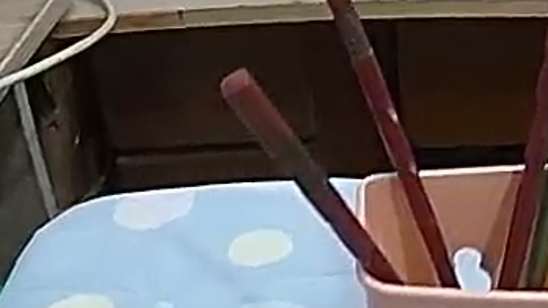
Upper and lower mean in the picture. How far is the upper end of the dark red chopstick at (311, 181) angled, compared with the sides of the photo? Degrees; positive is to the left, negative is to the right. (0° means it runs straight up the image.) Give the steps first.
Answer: Ends: upper (228, 74); lower (394, 288)
Result: 38
